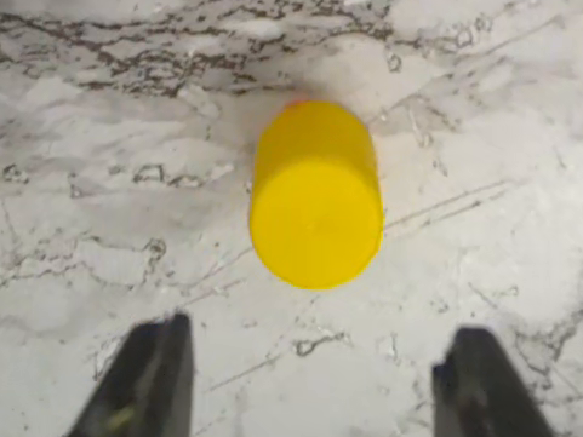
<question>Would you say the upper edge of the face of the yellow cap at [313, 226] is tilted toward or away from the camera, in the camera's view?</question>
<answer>Toward</answer>
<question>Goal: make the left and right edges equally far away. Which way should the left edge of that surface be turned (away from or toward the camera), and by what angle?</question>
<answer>Turn it away from the camera by 1°</answer>
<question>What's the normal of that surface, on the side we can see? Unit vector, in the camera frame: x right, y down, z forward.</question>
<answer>x=-0.01, y=0.50, z=-0.87</answer>
